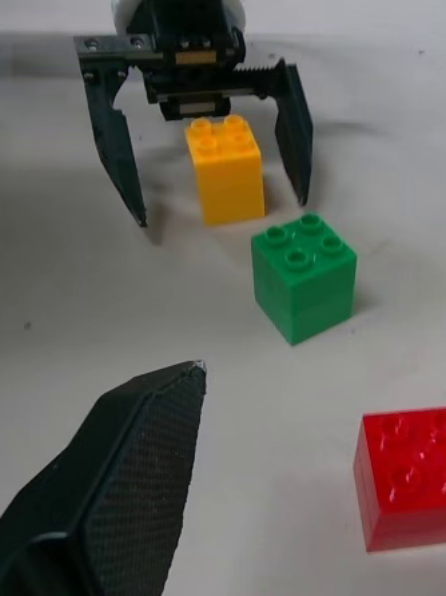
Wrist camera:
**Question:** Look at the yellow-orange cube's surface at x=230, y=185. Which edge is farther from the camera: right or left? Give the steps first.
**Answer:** Normal (right, down, forward): [0.22, 0.71, -0.67]
Result: right

